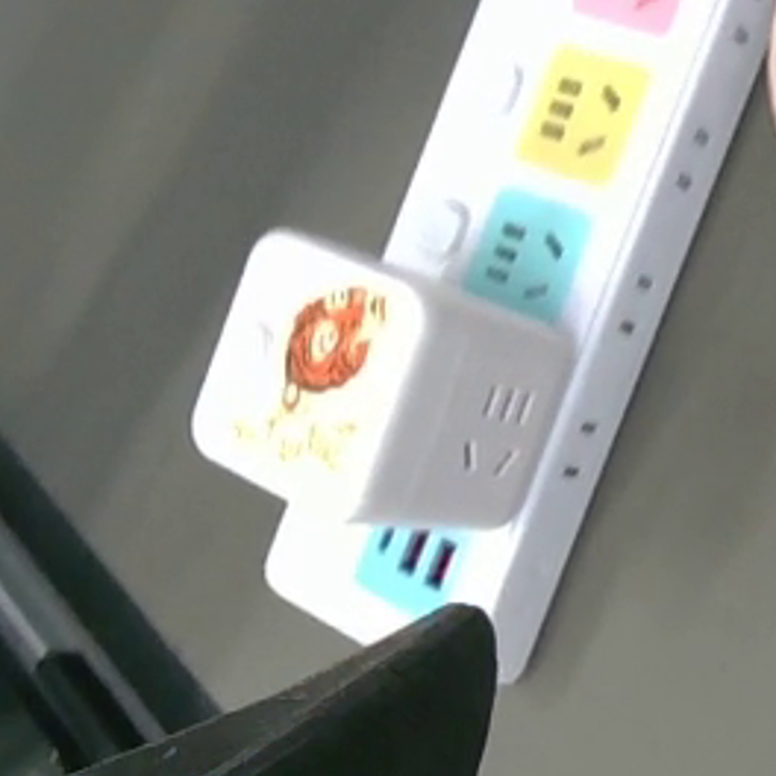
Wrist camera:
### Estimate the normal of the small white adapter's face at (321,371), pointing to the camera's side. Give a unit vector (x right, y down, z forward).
x=-0.66, y=-0.14, z=-0.74

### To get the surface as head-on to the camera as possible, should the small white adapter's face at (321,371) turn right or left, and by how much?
Turn it 45 degrees right.

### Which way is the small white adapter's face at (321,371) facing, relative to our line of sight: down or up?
Up.

